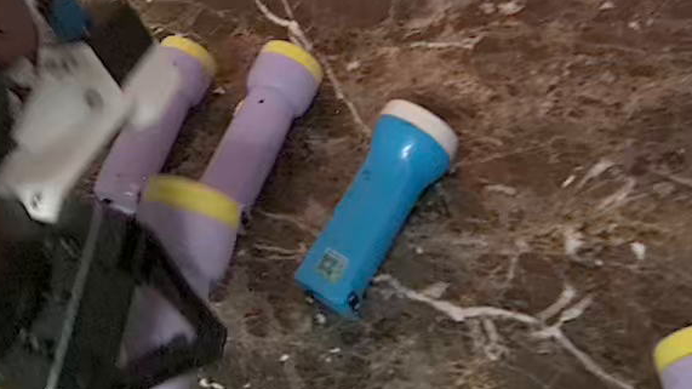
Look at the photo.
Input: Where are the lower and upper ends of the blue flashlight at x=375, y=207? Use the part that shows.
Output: x=320, y=301 and x=430, y=112
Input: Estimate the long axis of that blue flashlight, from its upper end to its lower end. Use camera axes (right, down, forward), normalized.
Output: x=-0.53, y=0.82, z=-0.20
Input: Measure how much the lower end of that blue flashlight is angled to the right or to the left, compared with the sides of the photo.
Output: 30° to the left
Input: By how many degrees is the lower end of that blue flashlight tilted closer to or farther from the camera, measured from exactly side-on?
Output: 12° closer to the camera
